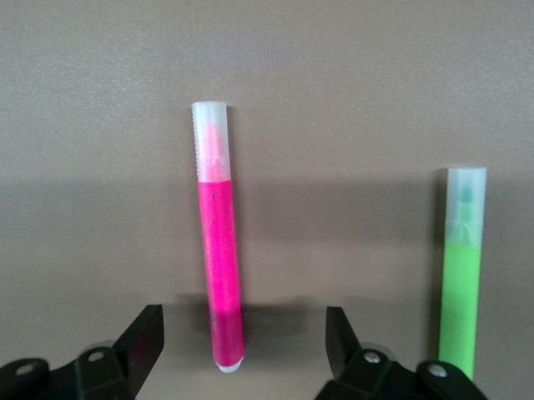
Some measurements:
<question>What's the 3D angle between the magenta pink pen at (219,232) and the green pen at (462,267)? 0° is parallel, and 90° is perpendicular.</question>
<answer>2°</answer>
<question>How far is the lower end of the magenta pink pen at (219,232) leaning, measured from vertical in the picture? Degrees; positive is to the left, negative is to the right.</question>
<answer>-5</answer>
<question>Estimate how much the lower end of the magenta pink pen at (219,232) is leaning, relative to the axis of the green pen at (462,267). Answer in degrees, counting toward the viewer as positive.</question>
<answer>0</answer>
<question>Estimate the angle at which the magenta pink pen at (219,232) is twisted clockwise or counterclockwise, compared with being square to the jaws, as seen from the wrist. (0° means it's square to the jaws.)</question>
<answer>CCW by 3°</answer>
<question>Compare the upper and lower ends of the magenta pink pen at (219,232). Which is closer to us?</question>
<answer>Upper</answer>
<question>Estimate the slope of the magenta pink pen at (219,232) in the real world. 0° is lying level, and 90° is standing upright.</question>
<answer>1°</answer>
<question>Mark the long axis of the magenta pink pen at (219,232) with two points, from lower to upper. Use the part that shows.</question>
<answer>(231,371) and (208,101)</answer>
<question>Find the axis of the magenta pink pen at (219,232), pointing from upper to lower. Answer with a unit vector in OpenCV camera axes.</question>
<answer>(0.06, 0.99, 0.14)</answer>
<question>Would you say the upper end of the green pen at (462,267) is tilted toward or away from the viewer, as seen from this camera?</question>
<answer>Toward</answer>
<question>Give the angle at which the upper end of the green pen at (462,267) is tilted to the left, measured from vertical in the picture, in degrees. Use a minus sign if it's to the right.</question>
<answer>-3</answer>
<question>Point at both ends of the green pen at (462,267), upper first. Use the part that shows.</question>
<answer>(467,167) and (456,374)</answer>
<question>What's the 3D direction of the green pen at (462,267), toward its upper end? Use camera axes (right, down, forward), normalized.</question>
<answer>(-0.03, -0.99, -0.14)</answer>
